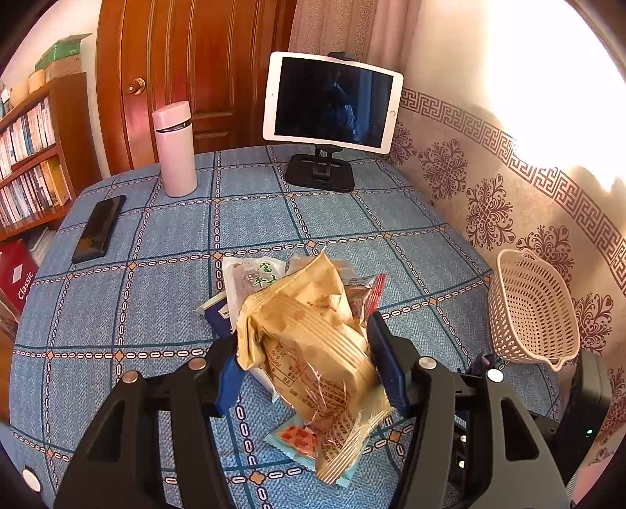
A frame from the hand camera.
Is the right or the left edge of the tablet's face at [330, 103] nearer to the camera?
Left.
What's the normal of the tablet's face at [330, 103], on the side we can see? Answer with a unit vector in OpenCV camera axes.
x=0.09, y=0.59, z=-0.81
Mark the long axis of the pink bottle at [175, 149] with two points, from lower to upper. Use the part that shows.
[182, 196] and [171, 103]
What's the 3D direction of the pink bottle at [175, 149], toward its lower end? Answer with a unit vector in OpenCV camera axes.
x=-0.15, y=0.69, z=0.71
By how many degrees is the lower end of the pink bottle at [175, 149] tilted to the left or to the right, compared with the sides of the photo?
Right by 7°.
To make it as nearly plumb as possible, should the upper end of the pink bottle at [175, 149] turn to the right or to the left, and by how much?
Turn it left by 1°.
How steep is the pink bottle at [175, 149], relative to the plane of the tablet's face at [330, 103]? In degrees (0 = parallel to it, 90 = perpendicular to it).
10°.
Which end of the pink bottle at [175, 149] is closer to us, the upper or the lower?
Upper.
